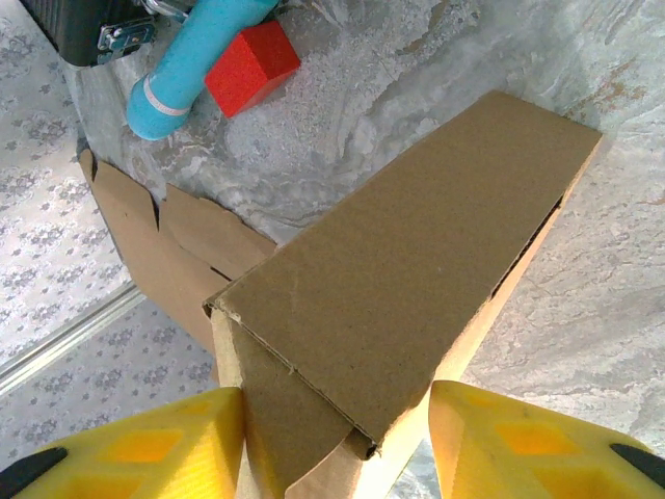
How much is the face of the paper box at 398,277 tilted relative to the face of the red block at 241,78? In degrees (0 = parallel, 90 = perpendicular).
89 degrees
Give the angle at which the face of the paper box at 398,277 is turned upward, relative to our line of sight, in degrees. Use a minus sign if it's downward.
37
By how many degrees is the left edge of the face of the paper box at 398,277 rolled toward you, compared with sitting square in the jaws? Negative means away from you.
5
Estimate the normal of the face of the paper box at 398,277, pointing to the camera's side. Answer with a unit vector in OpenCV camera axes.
(0.06, -0.65, -0.76)
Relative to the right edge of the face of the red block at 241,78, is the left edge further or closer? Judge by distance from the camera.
further
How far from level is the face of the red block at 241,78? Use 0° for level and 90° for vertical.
1 degree
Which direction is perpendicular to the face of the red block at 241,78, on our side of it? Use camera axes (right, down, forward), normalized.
(-0.61, 0.56, -0.55)
